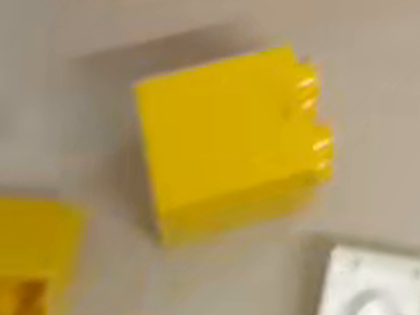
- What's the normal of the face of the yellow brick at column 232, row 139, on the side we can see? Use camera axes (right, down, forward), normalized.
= [-0.03, -0.31, -0.95]
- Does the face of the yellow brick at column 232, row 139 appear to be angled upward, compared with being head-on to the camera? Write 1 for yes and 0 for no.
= 1
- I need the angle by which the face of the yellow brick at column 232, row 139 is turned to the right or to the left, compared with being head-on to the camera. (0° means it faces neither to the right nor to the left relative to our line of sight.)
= left by 1 degree
